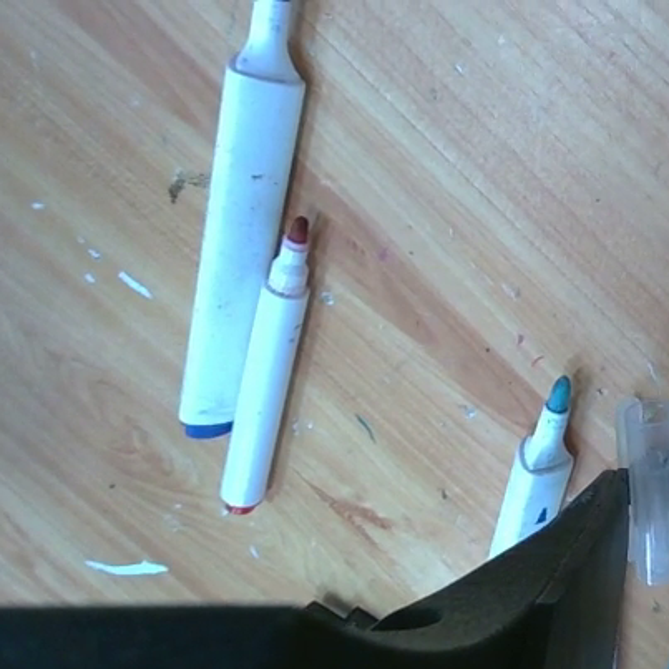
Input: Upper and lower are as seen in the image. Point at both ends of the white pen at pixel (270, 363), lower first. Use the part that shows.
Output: (237, 514) and (302, 216)
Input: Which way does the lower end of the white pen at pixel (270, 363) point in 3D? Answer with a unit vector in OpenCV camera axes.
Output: x=-0.20, y=0.78, z=0.59
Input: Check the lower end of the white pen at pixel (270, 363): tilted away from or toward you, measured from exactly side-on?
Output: Away from me
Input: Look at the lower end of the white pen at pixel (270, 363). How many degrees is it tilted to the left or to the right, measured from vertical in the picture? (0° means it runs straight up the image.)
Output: 12° to the left
